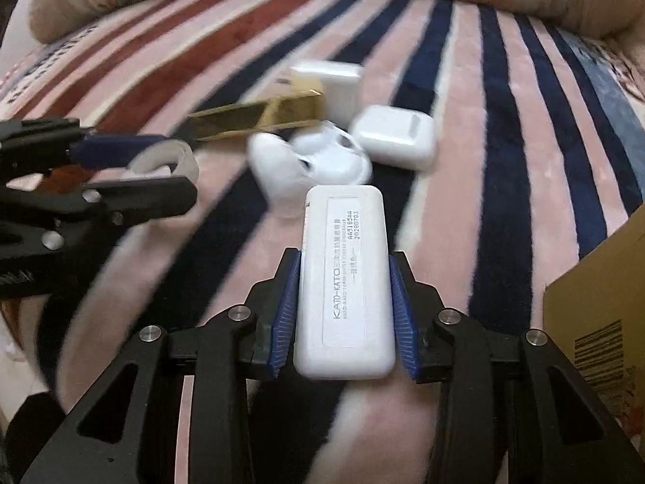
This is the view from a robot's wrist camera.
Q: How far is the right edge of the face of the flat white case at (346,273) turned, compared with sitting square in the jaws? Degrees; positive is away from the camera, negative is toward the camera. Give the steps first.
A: Normal (right, down, forward): (-0.06, -0.58, -0.81)
Line between the fingertips: (1.00, 0.01, -0.05)
Result: -1
